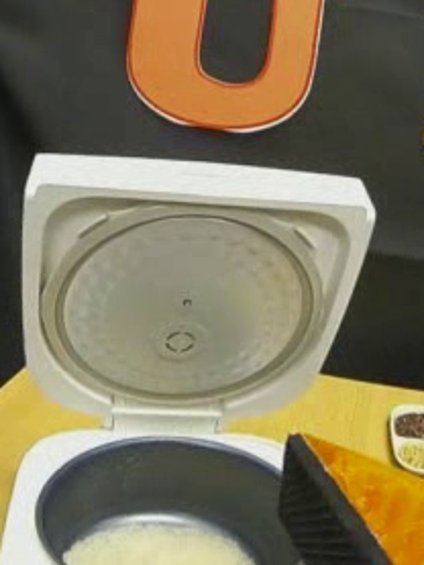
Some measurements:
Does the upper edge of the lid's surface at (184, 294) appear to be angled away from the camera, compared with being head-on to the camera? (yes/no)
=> No
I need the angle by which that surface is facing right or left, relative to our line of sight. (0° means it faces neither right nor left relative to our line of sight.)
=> 5 degrees right
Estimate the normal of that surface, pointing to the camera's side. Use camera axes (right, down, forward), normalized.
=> (0.11, 0.59, -0.80)
